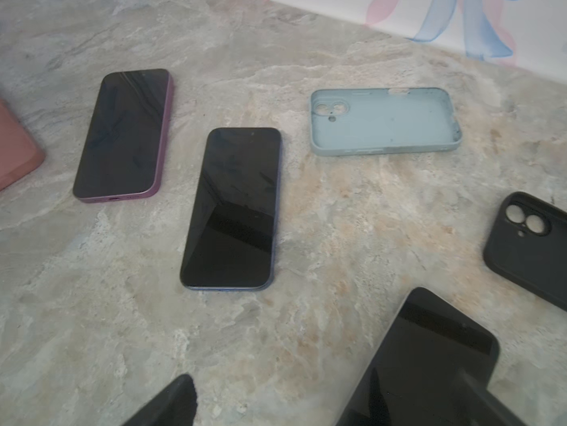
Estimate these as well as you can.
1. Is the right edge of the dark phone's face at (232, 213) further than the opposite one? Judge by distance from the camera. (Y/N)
N
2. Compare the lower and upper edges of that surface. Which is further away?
the upper edge
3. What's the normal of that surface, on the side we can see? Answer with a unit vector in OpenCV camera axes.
x=-0.13, y=-0.46, z=-0.88
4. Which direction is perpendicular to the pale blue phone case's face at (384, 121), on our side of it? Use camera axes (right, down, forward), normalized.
x=-0.10, y=-0.47, z=-0.88
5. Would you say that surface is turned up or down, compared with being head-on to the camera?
up
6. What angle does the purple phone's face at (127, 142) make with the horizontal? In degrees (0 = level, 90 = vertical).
2 degrees
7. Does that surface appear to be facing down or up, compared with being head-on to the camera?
up
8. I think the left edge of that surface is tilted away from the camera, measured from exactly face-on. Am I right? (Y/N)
Y
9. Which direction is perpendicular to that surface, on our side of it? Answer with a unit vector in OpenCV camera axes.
x=-0.14, y=-0.47, z=-0.87
